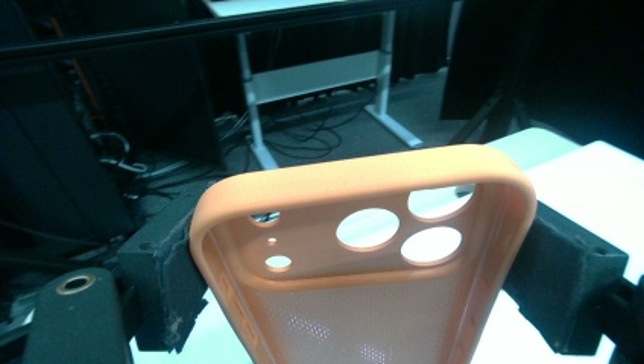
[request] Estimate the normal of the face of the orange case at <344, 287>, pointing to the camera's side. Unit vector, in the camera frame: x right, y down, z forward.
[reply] (0.03, 0.53, -0.85)
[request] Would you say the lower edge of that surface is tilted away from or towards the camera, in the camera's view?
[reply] away
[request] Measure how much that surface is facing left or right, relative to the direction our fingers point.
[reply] 2° right
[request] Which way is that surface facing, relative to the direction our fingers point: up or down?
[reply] down
